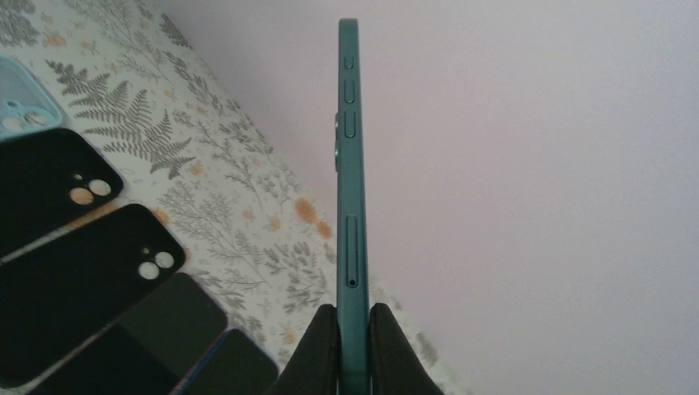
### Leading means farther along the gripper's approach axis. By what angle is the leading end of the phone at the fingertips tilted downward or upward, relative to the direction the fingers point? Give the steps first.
Ends: upper (346, 19); lower (355, 394)
Axis, lower to upper (right, down, forward): [-0.02, -0.87, 0.49]
Fingers: [0.03, -0.42, 0.91]
Result: 36 degrees up

